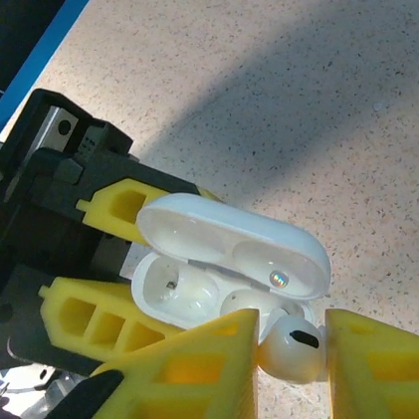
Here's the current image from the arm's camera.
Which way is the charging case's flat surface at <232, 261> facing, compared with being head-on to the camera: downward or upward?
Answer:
Down.
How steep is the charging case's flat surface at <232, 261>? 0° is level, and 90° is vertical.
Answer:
49°.
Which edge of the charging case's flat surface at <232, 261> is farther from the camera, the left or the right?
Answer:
Left.
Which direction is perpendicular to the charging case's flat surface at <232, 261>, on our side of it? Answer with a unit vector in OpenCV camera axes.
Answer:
(-0.43, 0.61, -0.67)
